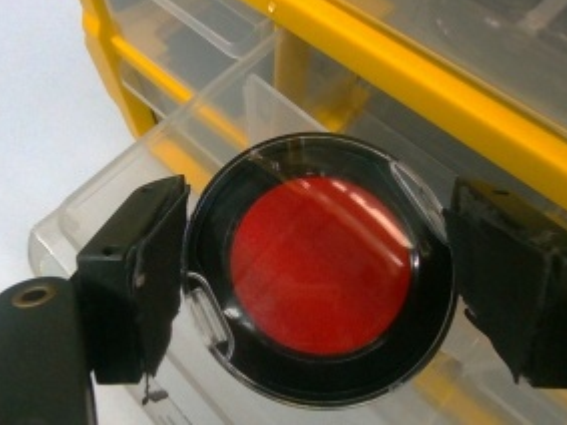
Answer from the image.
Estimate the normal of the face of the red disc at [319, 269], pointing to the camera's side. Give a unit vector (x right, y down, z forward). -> (0.02, -0.32, -0.95)
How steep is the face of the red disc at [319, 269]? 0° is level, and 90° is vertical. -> 6°.
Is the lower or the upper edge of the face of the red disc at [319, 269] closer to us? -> Lower.
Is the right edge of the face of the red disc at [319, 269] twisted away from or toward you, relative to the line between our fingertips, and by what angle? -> 0°.
